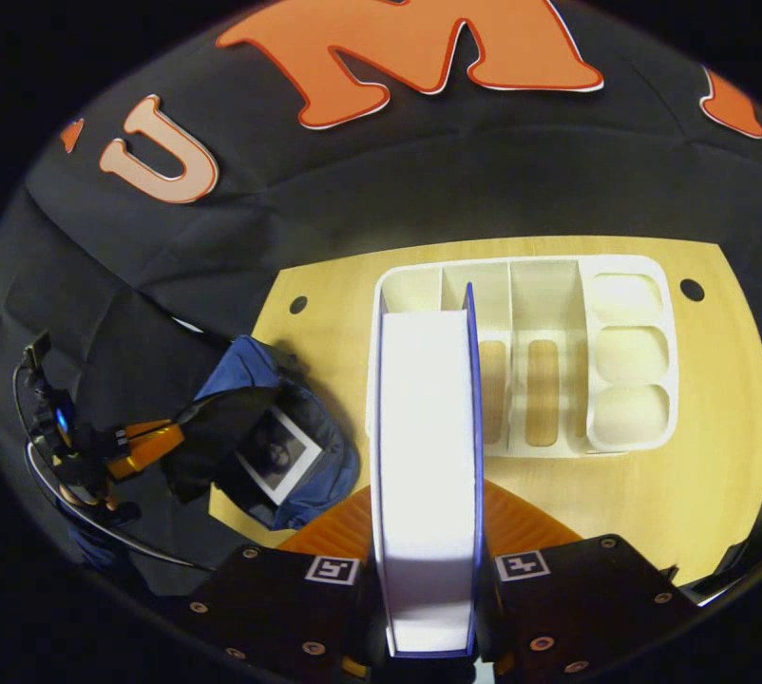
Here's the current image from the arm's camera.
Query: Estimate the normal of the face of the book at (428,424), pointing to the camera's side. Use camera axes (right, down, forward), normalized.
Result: [-0.24, -0.37, -0.90]
